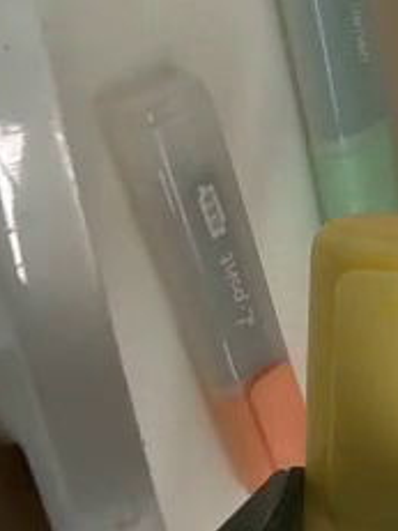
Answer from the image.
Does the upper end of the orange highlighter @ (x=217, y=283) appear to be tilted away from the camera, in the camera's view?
Nope.
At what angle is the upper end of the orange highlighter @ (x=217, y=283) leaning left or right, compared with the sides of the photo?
Left by 18 deg.
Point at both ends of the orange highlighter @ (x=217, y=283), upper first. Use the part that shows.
(x=149, y=73) and (x=282, y=478)
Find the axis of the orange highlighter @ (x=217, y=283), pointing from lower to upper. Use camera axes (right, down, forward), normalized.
[-0.28, -0.88, -0.39]
